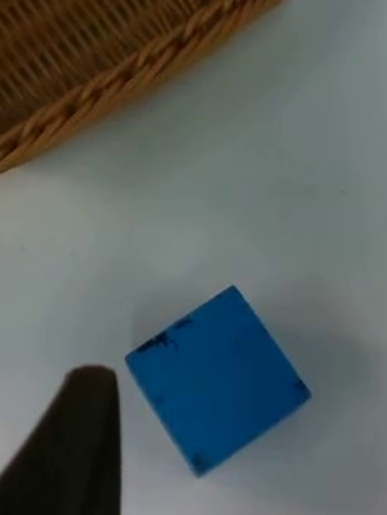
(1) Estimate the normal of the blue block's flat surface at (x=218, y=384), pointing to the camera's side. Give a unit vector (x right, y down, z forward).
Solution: [0.00, -0.25, -0.97]
